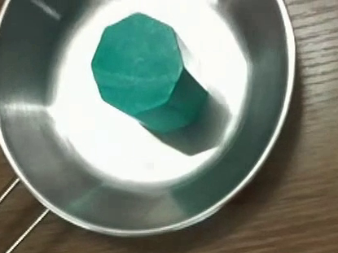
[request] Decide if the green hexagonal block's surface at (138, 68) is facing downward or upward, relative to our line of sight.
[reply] upward
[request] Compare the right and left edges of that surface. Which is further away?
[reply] the left edge
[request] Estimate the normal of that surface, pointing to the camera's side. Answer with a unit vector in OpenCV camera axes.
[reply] x=-0.29, y=-0.16, z=-0.94
